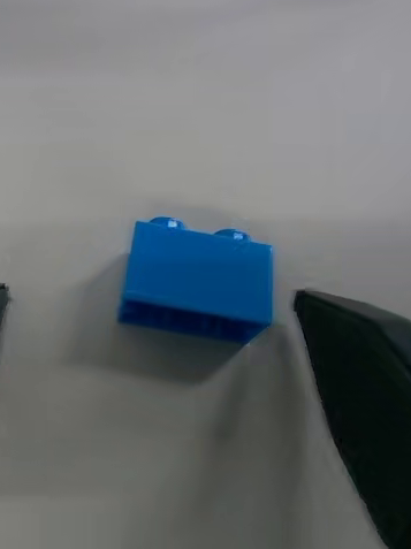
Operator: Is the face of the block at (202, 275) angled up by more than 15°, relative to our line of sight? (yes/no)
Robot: Yes
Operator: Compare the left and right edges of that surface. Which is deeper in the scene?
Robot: The right edge
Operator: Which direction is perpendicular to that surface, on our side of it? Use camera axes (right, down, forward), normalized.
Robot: [0.21, -0.41, -0.89]
